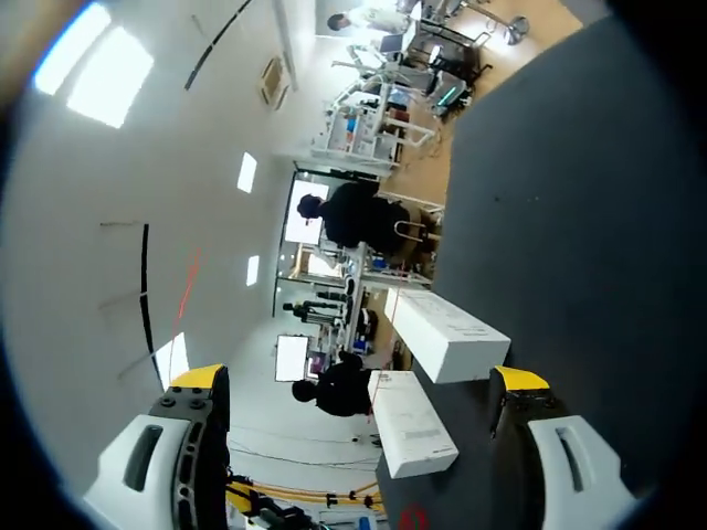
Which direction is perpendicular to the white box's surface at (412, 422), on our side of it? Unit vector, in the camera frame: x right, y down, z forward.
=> x=0.16, y=-0.97, z=-0.16
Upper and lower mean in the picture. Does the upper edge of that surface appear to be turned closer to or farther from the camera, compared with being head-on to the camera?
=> farther
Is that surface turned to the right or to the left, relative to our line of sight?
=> right
